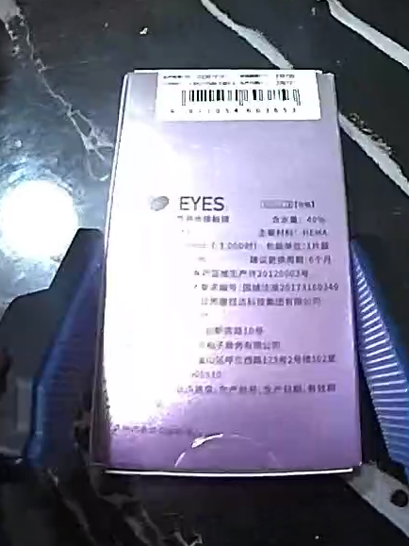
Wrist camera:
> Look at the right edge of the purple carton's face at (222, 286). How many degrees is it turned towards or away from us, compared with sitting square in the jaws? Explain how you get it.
Normal (right, down, forward): [-0.01, -0.26, -0.96]
Line between the fingertips: [1.00, 0.01, -0.01]
Result: 0°
